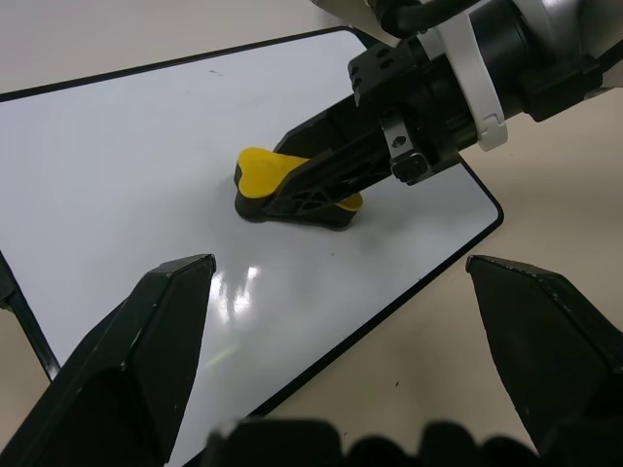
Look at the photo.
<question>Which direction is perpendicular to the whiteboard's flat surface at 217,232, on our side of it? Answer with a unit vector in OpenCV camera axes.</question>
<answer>x=0.34, y=-0.48, z=-0.81</answer>
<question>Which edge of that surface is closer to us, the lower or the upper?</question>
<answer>the lower edge</answer>
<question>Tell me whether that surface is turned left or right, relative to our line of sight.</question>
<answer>right</answer>
